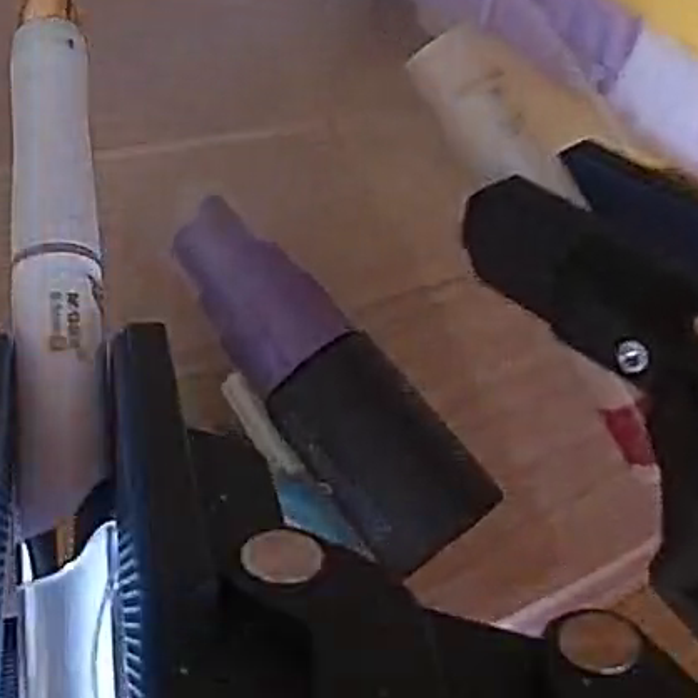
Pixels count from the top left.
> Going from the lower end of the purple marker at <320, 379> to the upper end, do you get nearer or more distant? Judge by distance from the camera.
More distant
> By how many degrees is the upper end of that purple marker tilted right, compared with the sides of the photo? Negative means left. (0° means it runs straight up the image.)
-37
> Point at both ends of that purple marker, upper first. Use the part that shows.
<191, 212> and <447, 545>
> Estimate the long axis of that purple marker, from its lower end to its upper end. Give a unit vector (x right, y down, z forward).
x=-0.60, y=-0.76, z=0.26
